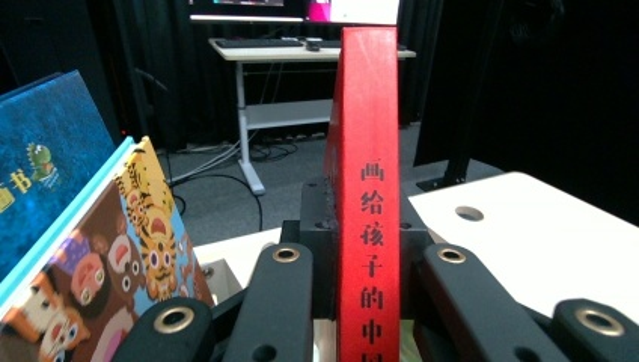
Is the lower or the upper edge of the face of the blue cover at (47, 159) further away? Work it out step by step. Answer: Normal (right, down, forward): (0.98, -0.17, 0.14)
Result: the upper edge
